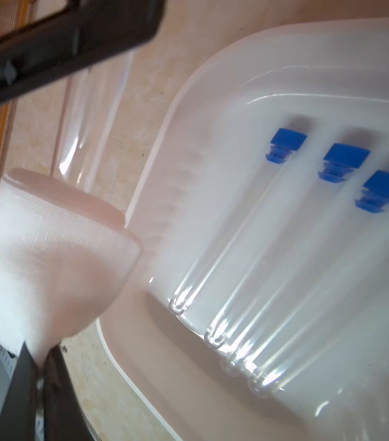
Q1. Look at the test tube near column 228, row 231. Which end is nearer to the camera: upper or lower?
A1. the upper end

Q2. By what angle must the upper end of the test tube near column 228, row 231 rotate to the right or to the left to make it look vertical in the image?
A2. turn it to the left by 34 deg

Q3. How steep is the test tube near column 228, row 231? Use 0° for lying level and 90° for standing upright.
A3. 1 deg

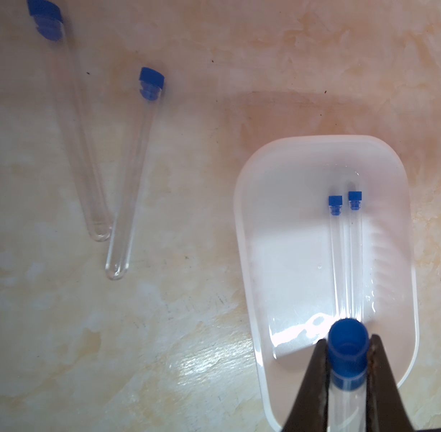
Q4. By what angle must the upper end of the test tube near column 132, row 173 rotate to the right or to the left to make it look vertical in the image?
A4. turn it to the left by 11 deg

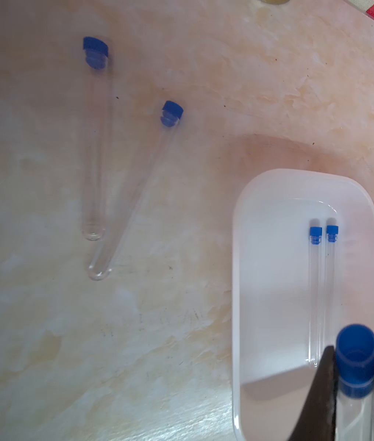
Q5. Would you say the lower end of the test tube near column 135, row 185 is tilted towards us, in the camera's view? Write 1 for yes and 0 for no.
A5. 1

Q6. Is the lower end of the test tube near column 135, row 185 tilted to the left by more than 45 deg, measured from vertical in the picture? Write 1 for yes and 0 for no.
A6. 0

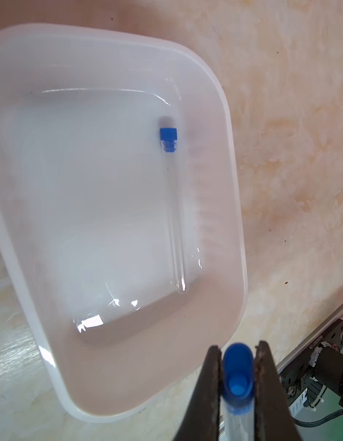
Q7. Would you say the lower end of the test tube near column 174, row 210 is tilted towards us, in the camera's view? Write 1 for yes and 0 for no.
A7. 0

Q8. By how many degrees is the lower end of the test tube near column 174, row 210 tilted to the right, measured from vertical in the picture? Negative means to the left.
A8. 5

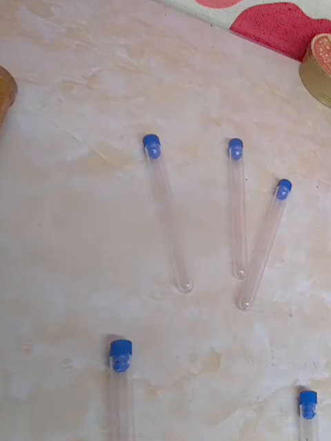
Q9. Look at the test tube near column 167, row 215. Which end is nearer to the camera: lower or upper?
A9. the lower end

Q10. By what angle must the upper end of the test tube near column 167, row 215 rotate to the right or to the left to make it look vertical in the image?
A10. turn it to the right by 13 deg

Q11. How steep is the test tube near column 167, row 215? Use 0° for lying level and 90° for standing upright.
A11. 0 deg

